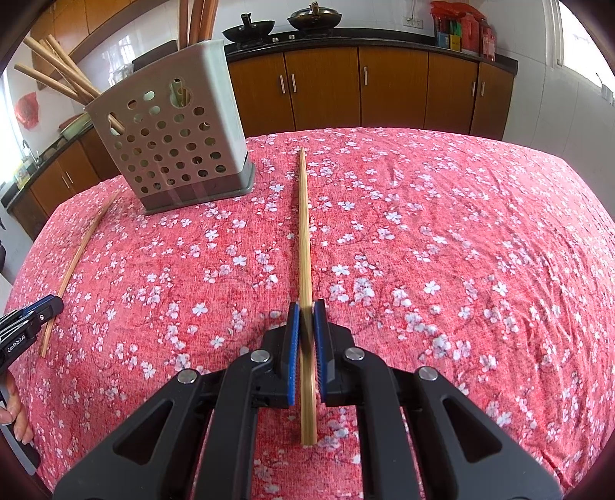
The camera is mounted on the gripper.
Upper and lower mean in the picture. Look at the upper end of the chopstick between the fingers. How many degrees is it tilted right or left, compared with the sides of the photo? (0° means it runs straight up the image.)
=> Left by 1 degree.
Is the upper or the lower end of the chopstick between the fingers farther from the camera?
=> The upper end.
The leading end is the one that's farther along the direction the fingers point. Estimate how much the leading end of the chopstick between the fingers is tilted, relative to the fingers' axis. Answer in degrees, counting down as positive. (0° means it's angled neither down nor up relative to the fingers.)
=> -35
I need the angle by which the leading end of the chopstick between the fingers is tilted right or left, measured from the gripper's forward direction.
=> Left by 2 degrees.
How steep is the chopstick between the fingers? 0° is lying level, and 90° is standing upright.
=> 0 degrees.
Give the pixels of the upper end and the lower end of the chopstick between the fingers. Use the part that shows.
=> (302, 147) and (310, 445)
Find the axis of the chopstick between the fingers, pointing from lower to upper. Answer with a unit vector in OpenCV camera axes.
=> x=-0.03, y=-0.76, z=0.64
